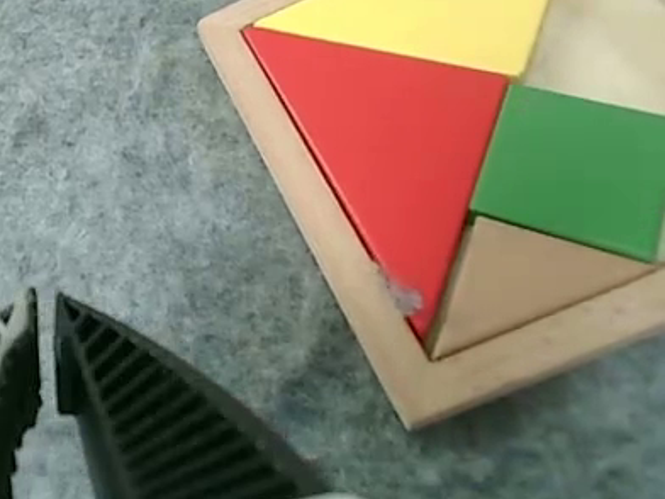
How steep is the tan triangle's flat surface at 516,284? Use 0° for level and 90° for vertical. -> 2 deg
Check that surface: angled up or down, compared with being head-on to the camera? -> up
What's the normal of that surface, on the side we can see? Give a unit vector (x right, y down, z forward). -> (-0.03, -0.36, -0.93)
